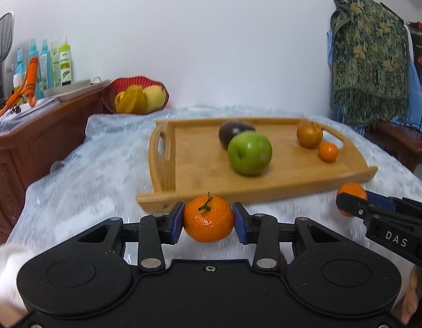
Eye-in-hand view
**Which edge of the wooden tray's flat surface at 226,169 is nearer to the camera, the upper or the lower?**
Lower

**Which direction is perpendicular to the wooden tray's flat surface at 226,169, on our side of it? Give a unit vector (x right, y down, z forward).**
x=0.02, y=-0.85, z=-0.53

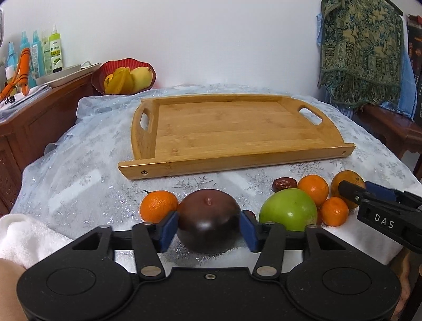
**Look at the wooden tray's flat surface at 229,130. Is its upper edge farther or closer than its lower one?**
Farther

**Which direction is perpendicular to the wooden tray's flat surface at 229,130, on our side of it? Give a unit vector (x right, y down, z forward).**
x=0.03, y=-0.81, z=-0.58

